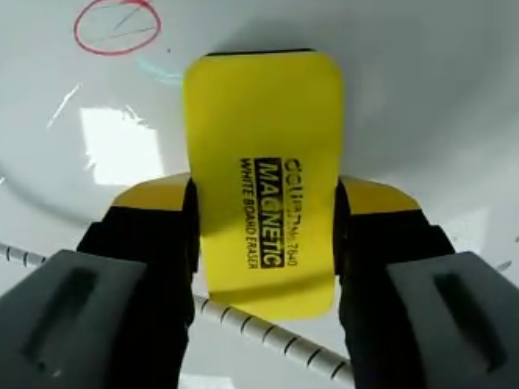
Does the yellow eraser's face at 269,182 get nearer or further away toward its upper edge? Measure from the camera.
nearer

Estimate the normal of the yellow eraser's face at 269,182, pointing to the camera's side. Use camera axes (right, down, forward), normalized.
[-0.02, 0.42, -0.91]

